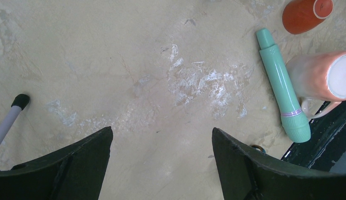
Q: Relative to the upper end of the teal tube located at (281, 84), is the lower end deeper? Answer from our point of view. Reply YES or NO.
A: YES
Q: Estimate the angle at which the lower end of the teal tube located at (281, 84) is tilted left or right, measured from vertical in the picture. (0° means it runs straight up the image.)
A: Right by 20°
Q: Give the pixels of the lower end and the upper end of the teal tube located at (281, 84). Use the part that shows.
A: (302, 142) and (261, 29)
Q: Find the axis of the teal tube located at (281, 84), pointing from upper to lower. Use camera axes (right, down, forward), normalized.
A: x=0.40, y=0.91, z=0.11
